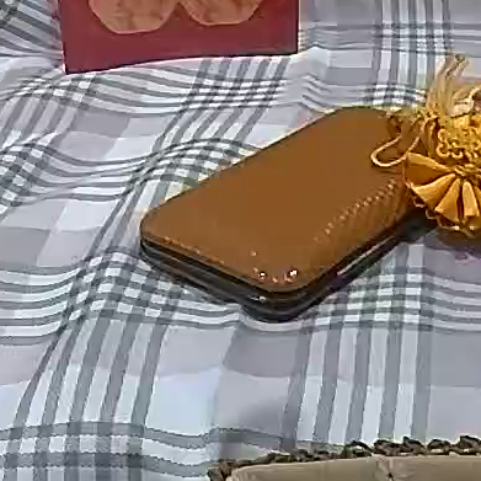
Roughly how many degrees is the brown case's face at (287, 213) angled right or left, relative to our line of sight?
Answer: 0 degrees.
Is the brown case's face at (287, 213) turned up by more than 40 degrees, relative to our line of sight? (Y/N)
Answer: Y
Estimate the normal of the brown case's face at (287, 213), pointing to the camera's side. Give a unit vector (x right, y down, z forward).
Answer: [-0.04, -0.81, -0.58]
